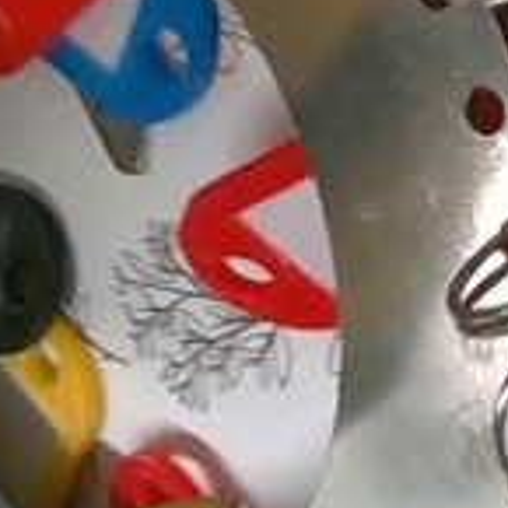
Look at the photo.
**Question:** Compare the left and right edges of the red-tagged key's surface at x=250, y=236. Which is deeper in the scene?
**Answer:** Left.

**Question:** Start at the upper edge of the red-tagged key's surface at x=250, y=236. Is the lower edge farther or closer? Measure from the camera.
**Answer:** Farther.

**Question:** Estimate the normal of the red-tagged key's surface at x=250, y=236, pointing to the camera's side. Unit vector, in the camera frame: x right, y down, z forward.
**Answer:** (-0.44, 0.65, -0.62)

